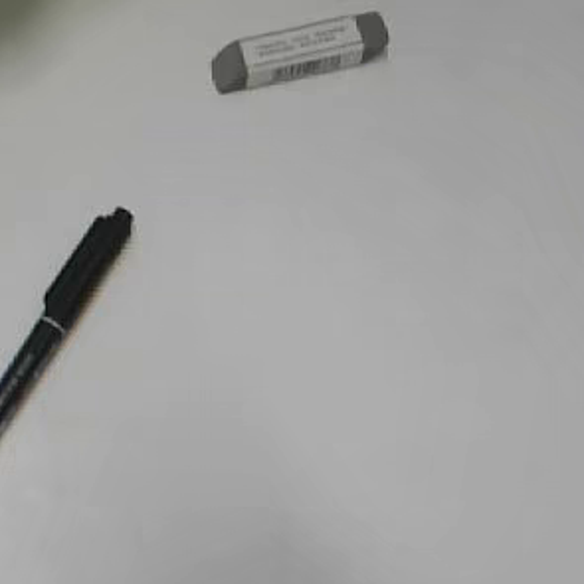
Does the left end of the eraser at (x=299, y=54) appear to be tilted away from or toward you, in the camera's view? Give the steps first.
Ends: left (x=212, y=72); right (x=388, y=35)
Axis, right to left (right, down, forward): x=-0.95, y=0.20, z=-0.23
Result: toward me
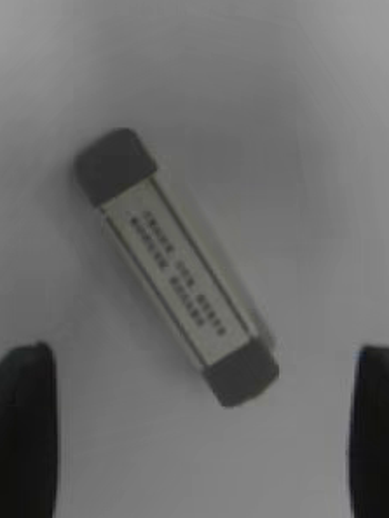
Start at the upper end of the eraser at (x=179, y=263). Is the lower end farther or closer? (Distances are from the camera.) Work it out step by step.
Ends: lower (x=258, y=395); upper (x=102, y=136)
Axis, upper to lower (right, down, forward): x=0.48, y=0.80, z=0.36
Result: farther
